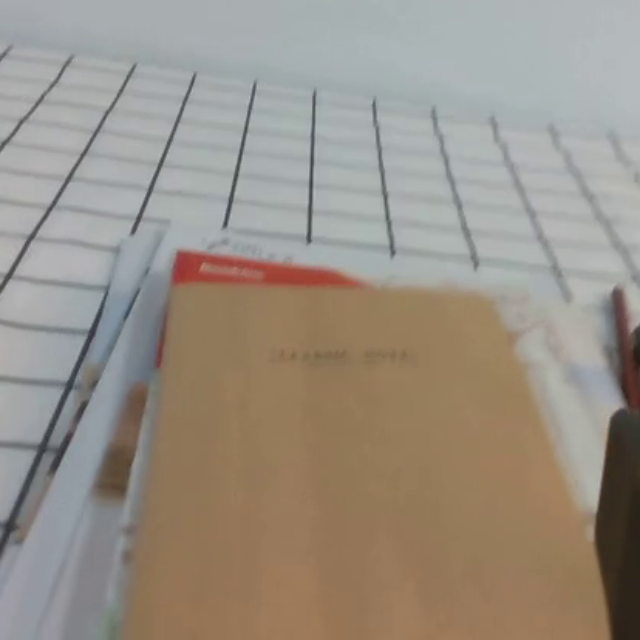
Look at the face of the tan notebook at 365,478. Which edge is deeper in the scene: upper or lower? upper
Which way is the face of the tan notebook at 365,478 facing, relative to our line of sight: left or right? right
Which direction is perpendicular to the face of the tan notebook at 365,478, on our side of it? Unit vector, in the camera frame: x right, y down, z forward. x=0.11, y=-0.83, z=-0.55
